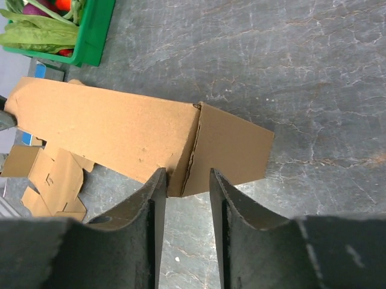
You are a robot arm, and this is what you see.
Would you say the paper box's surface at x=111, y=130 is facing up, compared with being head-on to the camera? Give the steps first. Normal (right, down, forward): x=-0.49, y=-0.19, z=-0.85
Result: yes
